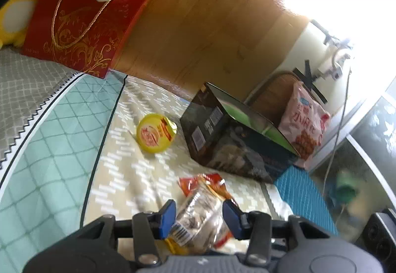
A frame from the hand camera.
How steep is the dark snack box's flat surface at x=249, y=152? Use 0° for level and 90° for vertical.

87°.

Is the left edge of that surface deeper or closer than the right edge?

Closer.

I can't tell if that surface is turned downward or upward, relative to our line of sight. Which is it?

Downward.

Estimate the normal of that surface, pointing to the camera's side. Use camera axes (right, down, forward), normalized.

[0.23, 0.58, -0.78]

